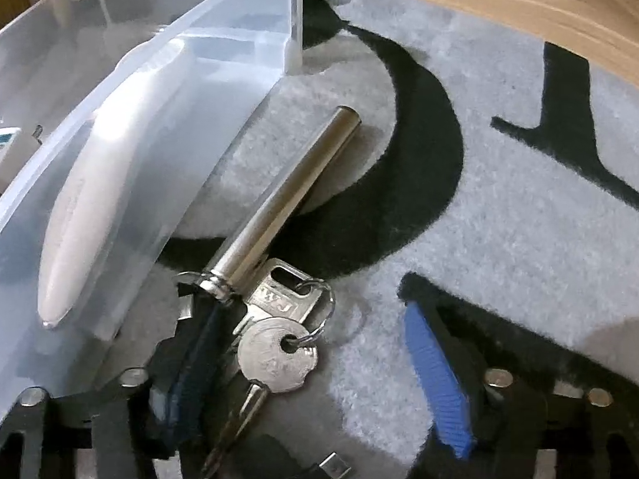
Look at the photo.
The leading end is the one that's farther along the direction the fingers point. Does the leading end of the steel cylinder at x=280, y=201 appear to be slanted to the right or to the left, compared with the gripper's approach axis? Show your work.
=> Ends: upper x=353, y=109; lower x=210, y=295
Axis, lower to upper (right, down, forward): x=0.49, y=-0.75, z=0.45
Fingers: x=-0.02, y=-0.31, z=0.95
Result: to the right
